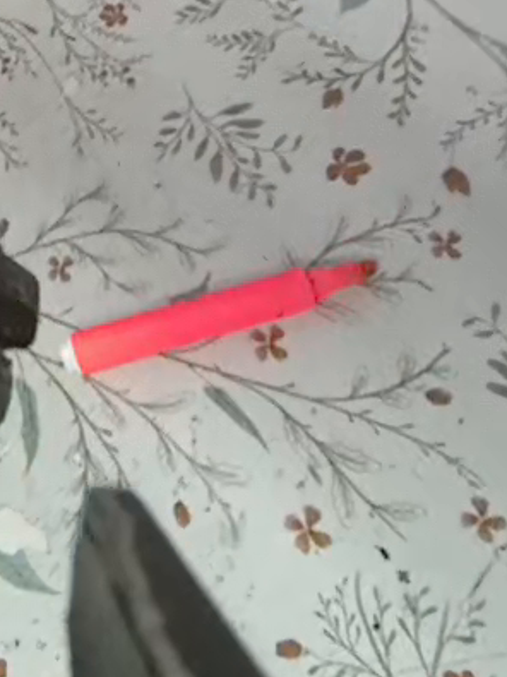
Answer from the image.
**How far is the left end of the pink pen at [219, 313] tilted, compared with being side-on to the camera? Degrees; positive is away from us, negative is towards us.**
-2

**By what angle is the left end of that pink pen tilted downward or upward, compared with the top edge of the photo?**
17° down

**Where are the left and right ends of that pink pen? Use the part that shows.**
[69, 358] and [377, 266]

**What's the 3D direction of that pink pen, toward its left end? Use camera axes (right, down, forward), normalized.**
(-0.95, 0.31, -0.05)

